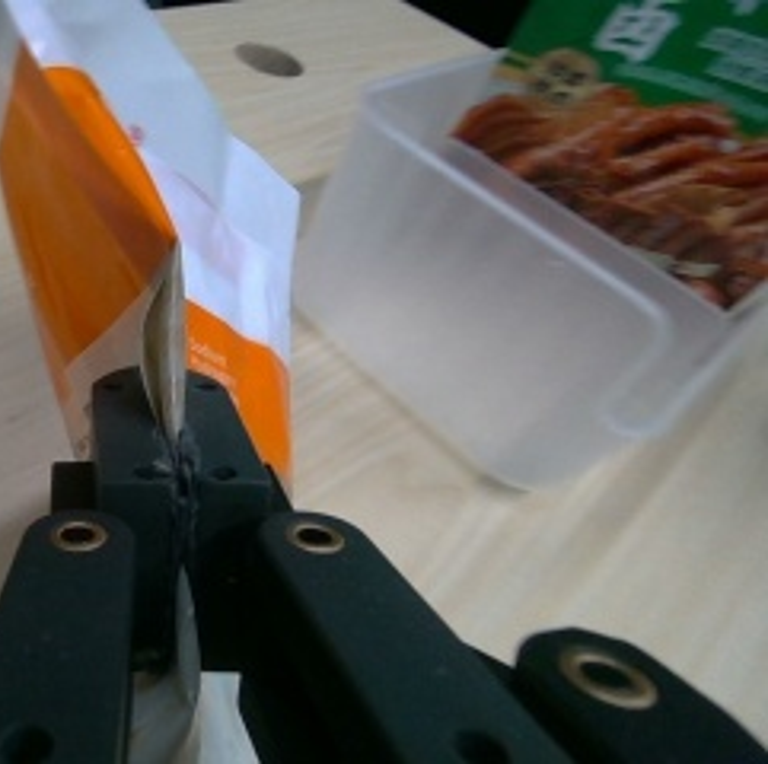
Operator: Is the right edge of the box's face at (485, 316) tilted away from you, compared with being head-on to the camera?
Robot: No.
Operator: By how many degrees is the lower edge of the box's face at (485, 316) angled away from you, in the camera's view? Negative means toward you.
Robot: 26
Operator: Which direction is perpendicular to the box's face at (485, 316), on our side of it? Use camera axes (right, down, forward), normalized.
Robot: x=-0.56, y=0.44, z=-0.70
